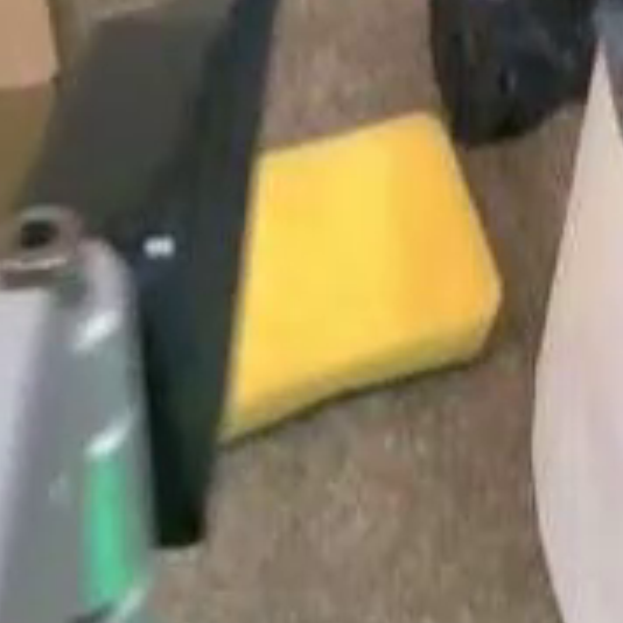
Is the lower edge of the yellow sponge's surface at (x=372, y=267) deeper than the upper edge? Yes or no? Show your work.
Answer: Normal (right, down, forward): x=0.09, y=-0.52, z=-0.85
Result: no
